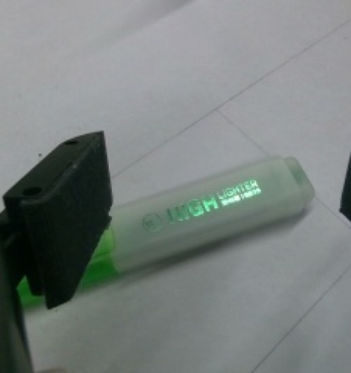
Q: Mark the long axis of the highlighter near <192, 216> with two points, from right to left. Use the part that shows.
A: <307, 173> and <72, 262>
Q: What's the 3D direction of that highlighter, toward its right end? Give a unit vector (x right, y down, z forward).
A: (0.94, -0.34, 0.10)
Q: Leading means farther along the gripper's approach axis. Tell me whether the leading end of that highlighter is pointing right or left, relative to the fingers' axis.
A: right
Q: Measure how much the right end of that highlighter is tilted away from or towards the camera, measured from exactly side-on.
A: away from the camera by 8°
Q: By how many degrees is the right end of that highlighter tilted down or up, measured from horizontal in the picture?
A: up by 21°
